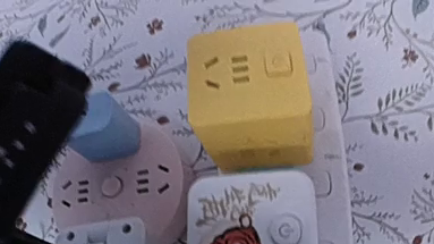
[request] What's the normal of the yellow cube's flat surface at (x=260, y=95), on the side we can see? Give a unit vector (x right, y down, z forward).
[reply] [-0.24, -0.46, -0.85]
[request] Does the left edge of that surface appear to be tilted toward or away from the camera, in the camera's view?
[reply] away from the camera
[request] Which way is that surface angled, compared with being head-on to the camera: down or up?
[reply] up
